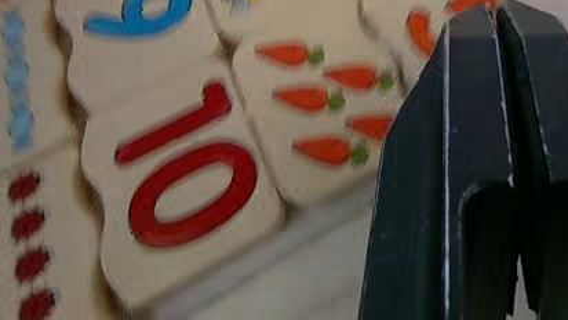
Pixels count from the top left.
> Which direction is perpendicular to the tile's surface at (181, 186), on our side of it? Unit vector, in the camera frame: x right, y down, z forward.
(-0.27, -0.27, -0.93)
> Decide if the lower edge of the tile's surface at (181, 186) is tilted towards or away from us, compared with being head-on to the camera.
Towards.
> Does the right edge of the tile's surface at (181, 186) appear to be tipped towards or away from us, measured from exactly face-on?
Towards.
